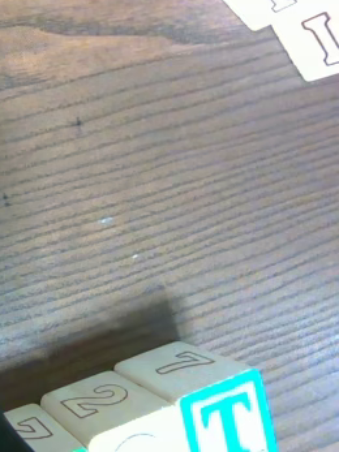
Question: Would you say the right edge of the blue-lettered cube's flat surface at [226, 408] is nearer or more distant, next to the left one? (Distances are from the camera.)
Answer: More distant

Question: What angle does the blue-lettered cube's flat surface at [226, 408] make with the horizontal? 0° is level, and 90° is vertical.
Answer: 1°

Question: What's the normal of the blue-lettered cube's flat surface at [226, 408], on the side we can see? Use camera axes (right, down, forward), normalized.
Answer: [0.66, 0.00, -0.75]

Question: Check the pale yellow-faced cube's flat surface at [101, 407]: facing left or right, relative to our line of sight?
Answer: Left

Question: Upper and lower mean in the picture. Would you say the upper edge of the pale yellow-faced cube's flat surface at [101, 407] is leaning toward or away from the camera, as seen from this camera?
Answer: Away from the camera

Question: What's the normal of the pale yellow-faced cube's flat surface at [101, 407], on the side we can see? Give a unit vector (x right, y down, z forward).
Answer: [-0.19, -0.96, -0.19]

